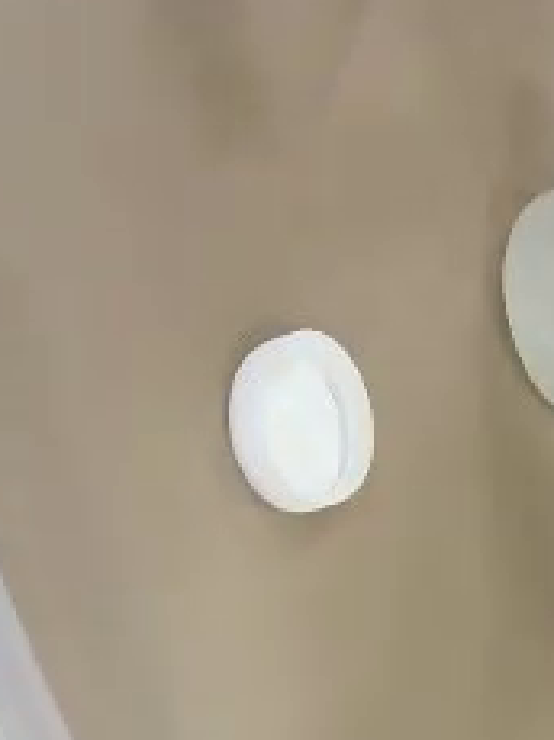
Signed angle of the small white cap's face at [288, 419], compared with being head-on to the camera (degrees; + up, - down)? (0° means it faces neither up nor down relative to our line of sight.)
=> 11
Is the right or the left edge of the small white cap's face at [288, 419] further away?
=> the right edge
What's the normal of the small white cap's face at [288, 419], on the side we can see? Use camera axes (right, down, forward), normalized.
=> [0.69, -0.16, -0.70]
